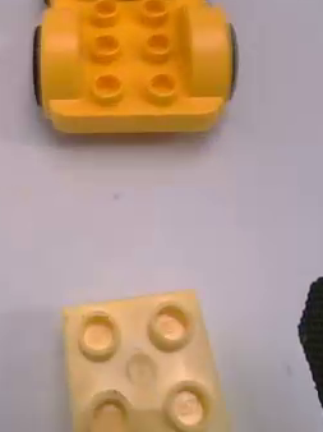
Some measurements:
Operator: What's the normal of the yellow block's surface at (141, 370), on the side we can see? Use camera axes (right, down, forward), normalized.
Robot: x=0.08, y=-0.38, z=-0.92
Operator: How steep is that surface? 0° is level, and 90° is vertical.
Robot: 3 degrees
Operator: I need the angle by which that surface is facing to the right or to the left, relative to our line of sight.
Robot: 2 degrees to the right
